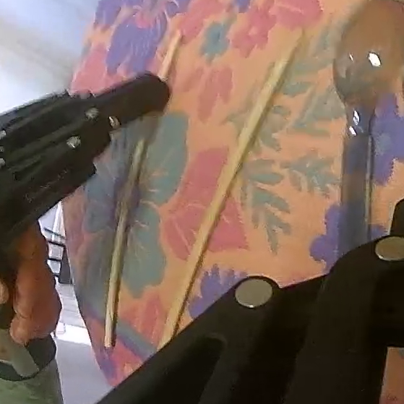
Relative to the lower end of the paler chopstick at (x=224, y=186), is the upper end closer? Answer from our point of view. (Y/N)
Y
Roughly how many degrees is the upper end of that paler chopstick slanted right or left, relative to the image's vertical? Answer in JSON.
{"direction": "right", "degrees": 23}
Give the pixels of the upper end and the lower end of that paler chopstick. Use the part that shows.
(x=300, y=29) and (x=166, y=347)
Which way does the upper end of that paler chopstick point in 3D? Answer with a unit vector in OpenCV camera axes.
x=0.40, y=-0.87, z=-0.28
